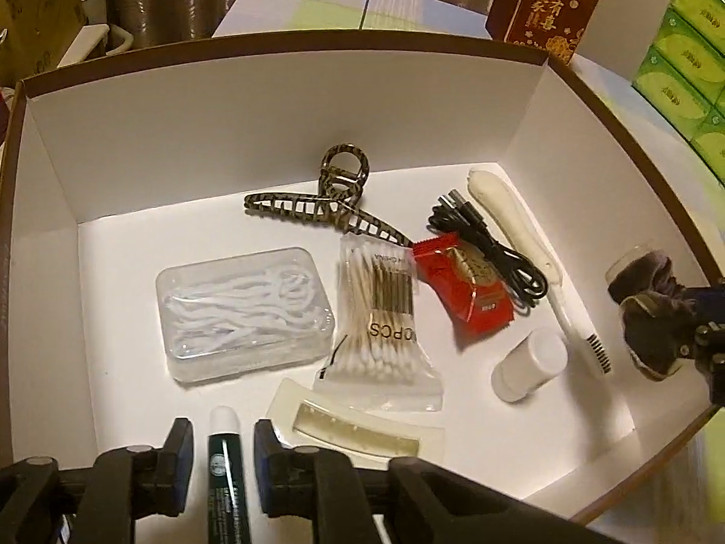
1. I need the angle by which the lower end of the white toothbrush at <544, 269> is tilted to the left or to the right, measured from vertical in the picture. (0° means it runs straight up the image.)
31 degrees right
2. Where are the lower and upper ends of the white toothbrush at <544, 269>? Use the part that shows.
<601, 378> and <475, 167>
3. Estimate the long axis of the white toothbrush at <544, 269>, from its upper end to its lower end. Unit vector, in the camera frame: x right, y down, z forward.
[0.49, 0.83, -0.28]
